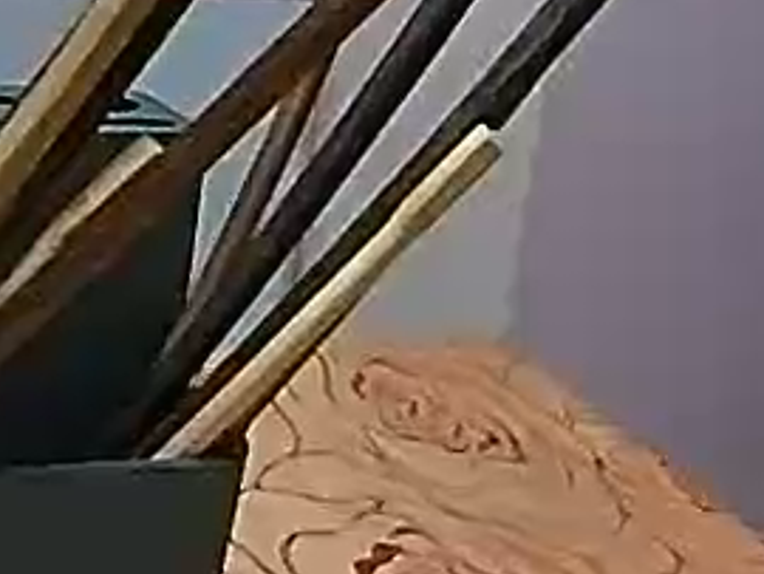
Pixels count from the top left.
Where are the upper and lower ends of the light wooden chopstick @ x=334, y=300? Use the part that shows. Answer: x=492, y=129 and x=169, y=467
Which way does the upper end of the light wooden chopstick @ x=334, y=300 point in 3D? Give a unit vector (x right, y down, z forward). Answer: (0.70, -0.69, -0.17)
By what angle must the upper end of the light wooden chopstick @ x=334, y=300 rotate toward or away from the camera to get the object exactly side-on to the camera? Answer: Turn it away from the camera by 11 degrees
